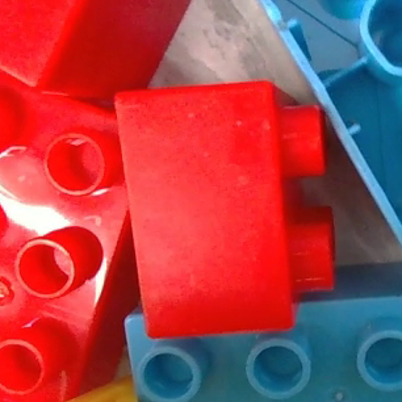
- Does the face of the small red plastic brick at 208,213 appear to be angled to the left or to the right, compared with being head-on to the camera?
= To the left
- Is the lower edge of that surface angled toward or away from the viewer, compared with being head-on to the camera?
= Away from the viewer
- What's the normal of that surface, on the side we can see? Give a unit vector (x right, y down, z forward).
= x=-0.25, y=0.15, z=-0.96
